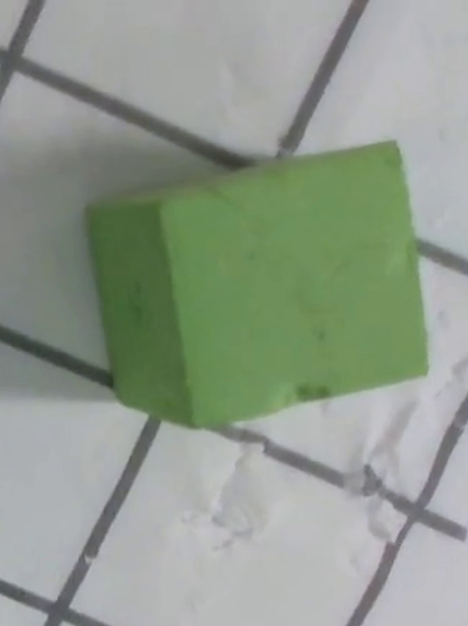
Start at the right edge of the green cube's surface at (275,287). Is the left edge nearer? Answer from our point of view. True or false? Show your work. Normal (right, down, forward): x=0.38, y=0.05, z=-0.92
Result: True.
